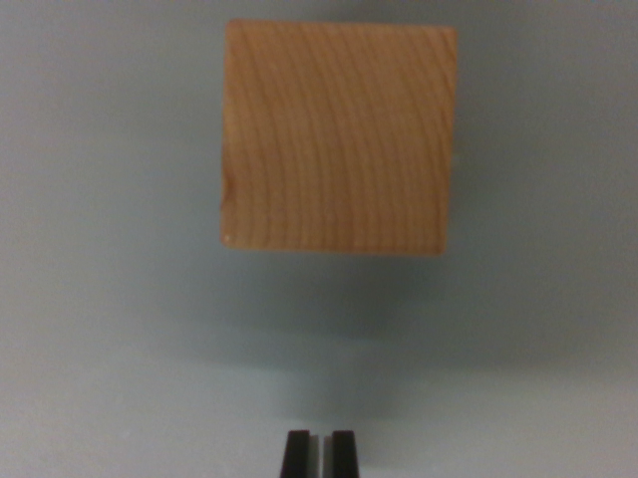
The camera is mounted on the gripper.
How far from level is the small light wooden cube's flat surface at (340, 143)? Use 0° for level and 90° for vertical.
1°
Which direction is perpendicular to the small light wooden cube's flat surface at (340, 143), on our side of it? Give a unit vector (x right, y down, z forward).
x=-0.02, y=0.05, z=-1.00
